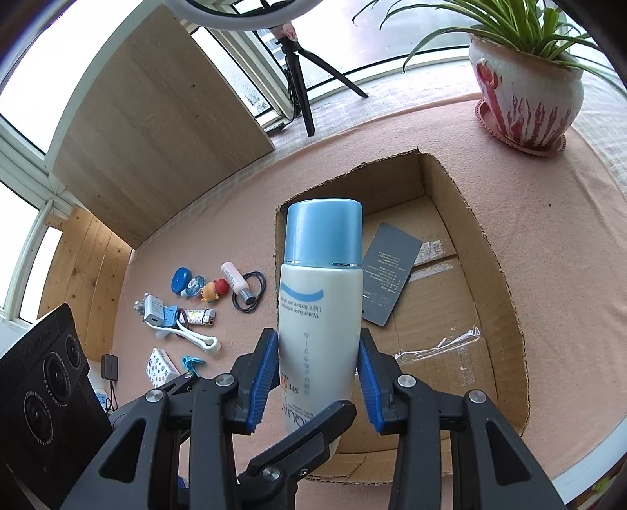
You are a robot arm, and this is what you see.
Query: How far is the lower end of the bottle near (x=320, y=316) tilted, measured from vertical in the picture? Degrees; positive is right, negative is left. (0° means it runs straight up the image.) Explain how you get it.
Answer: Ends: lower (x=309, y=434); upper (x=329, y=197)
Result: -5
